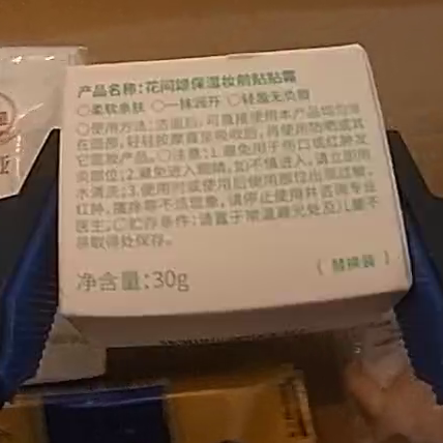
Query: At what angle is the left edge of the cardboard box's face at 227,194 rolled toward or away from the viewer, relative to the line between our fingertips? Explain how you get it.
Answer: Normal (right, down, forward): [-0.03, -0.26, -0.96]
Line between the fingertips: [1.00, 0.00, 0.01]
Result: 2° away from the viewer
